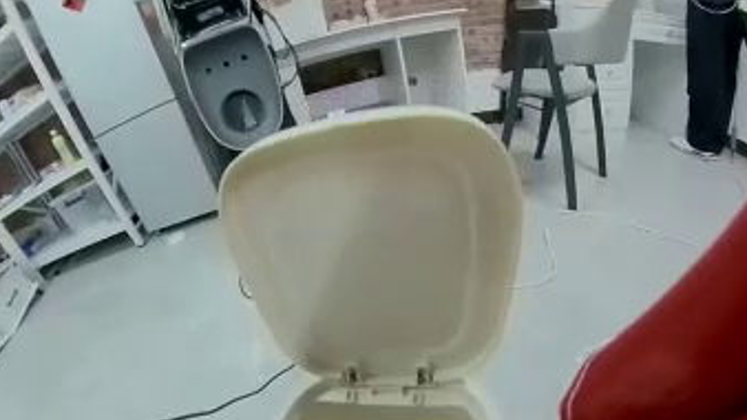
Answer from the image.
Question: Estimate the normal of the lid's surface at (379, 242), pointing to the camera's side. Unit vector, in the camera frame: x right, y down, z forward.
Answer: (-0.04, 0.54, -0.84)

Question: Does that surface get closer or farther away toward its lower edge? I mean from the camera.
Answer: farther away

